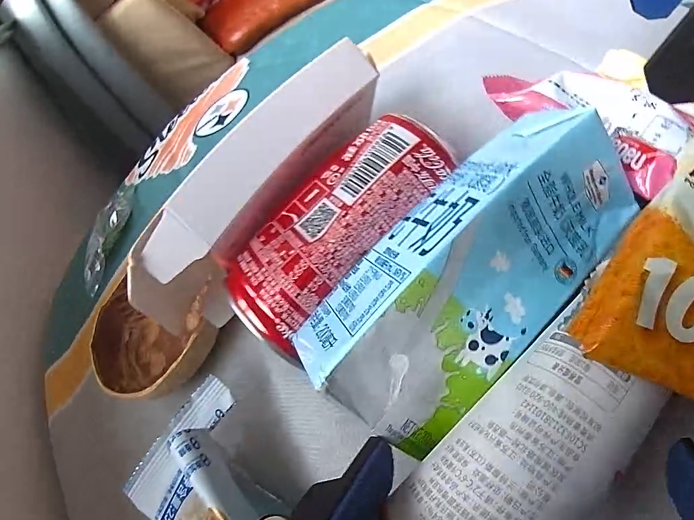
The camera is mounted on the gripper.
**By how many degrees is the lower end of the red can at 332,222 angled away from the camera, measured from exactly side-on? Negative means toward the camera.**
-7

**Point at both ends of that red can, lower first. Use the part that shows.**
248,327 and 429,127

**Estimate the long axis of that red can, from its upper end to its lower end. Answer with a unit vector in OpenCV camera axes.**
x=-0.66, y=0.75, z=-0.06

